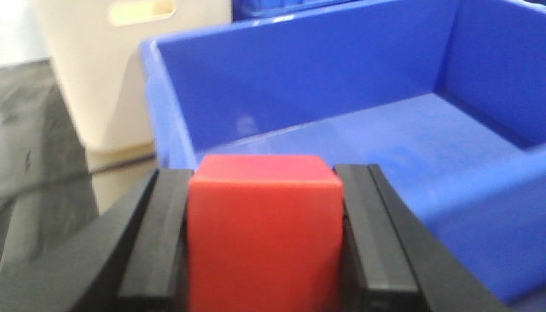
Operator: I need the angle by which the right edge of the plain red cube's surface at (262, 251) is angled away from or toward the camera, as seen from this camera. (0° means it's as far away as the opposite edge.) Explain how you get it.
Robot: Normal (right, down, forward): [0.02, 0.33, -0.94]
Result: 0 degrees
